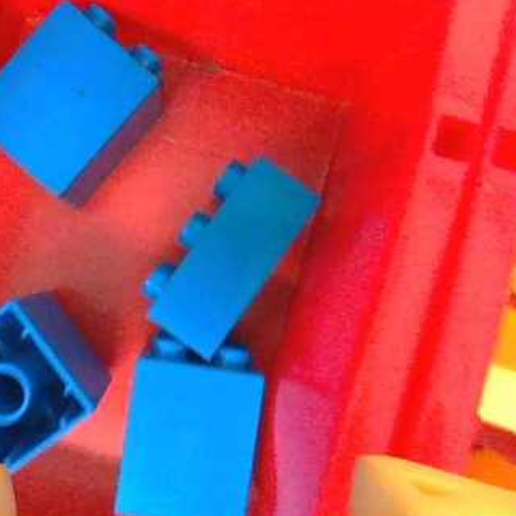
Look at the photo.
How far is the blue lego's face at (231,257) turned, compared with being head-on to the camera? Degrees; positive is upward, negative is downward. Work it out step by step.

Normal (right, down, forward): x=0.11, y=0.01, z=-0.99
Result: 0

